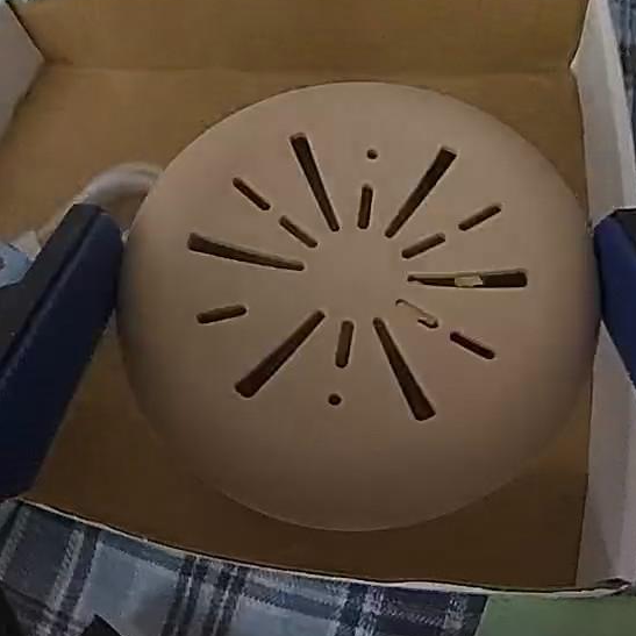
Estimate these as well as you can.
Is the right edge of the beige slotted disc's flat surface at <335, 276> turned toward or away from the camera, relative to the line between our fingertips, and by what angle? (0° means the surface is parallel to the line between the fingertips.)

Toward the camera by 4°

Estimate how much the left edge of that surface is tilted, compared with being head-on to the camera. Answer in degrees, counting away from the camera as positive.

6

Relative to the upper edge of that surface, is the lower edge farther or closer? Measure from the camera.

Closer

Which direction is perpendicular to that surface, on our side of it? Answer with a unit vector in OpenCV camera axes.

[-0.11, -0.30, -0.95]

